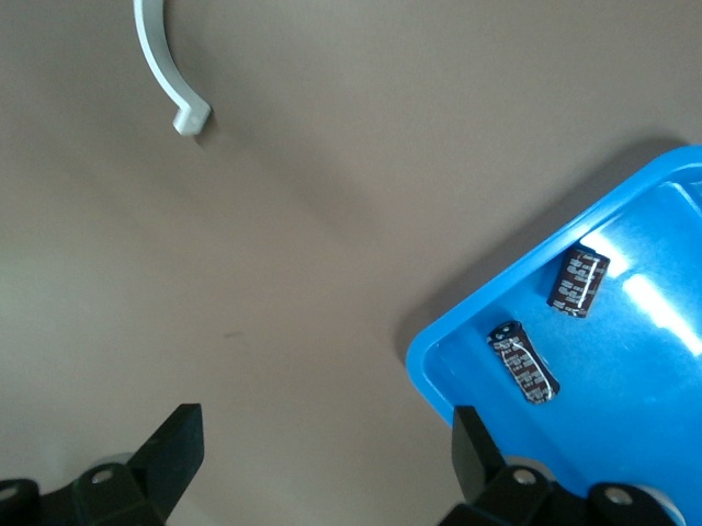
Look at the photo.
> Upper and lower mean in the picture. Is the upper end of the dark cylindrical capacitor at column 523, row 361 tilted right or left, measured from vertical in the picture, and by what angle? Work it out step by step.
Ends: upper column 500, row 325; lower column 547, row 401
Result: Left by 32°
